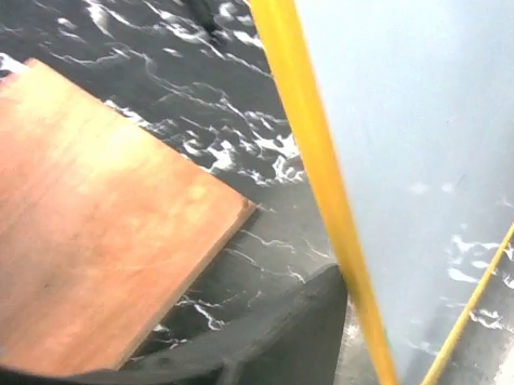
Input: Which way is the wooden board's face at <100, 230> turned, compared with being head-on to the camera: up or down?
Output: up
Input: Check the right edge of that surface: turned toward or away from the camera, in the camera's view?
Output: toward the camera
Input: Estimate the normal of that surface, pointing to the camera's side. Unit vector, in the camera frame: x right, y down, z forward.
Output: x=-0.25, y=-0.40, z=-0.88
